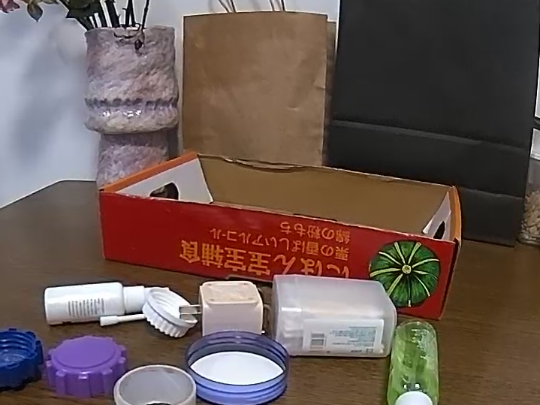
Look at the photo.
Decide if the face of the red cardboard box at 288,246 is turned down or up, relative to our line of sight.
down
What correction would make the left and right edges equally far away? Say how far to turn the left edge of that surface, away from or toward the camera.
turn it 16° toward the camera
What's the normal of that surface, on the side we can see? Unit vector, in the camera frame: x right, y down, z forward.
[-0.29, 0.27, -0.92]
